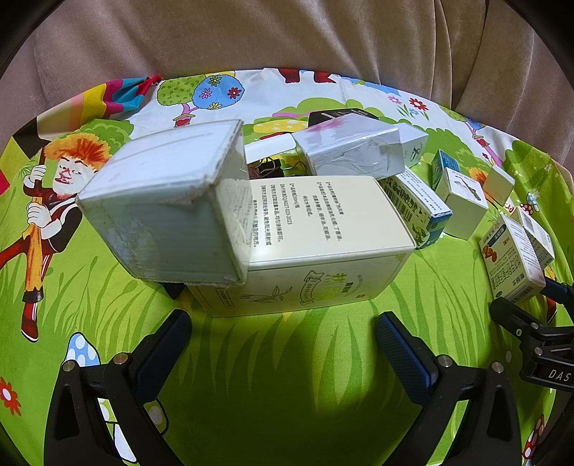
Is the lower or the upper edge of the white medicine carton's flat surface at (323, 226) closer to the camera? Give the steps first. Normal (right, down, forward): x=0.03, y=-0.65, z=-0.76
Result: The lower edge
